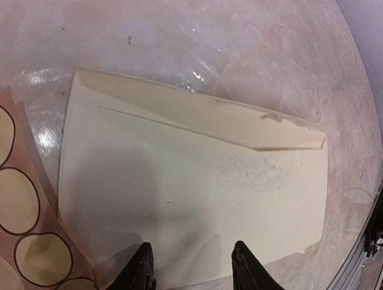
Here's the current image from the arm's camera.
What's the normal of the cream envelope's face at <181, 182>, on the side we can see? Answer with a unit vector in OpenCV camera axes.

x=0.49, y=-0.10, z=-0.87

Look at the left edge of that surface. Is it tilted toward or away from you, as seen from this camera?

toward me

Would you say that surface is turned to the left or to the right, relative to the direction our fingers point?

to the right

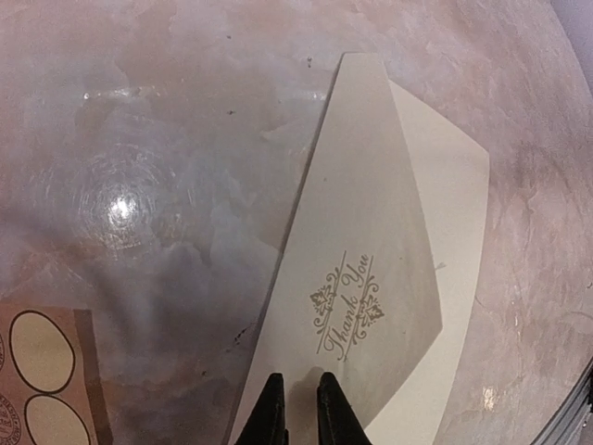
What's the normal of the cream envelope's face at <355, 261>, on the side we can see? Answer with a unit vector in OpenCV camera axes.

x=0.38, y=-0.11, z=-0.92

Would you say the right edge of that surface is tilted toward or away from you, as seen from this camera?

away from me

